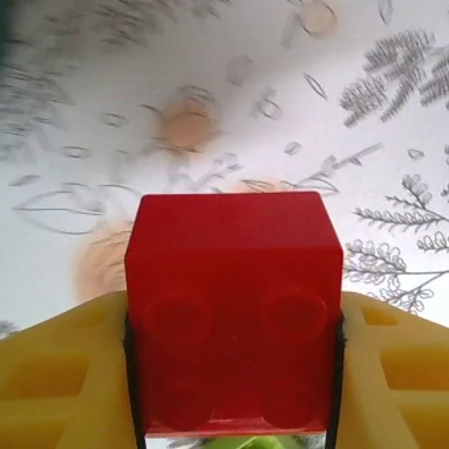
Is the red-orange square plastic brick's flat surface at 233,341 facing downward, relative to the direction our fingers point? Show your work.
Normal (right, down, forward): (0.01, 0.38, -0.92)
Fingers: (0.00, -0.59, 0.81)
Result: No.
